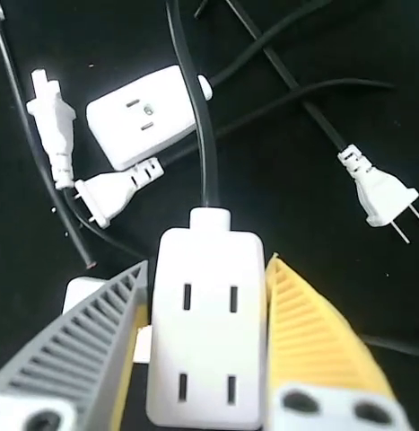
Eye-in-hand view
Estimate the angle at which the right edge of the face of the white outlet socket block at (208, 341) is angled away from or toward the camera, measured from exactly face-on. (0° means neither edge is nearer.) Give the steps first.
Normal (right, down, forward): [0.02, -0.33, -0.94]
Result: 1 degree away

